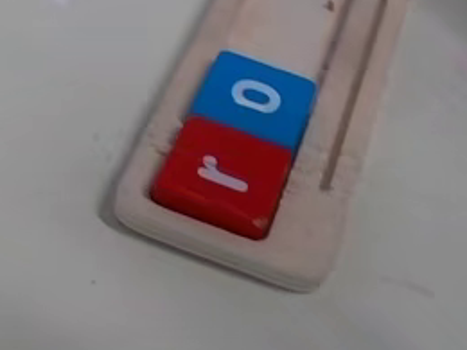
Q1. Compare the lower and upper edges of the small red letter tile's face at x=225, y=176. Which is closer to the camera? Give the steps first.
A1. Normal (right, down, forward): x=0.21, y=-0.68, z=-0.71
Result: the lower edge

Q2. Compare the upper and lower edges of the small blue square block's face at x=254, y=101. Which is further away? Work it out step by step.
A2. Normal (right, down, forward): x=0.20, y=-0.69, z=-0.70
Result: the upper edge

